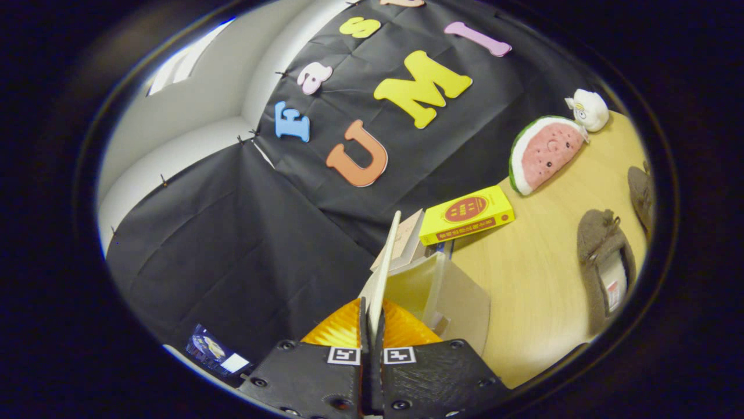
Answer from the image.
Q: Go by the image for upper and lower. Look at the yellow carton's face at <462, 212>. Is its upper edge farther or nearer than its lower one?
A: farther
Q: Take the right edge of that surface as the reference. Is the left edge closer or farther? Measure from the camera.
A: farther
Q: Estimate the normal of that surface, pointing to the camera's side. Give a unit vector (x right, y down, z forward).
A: [-0.54, -0.79, -0.29]
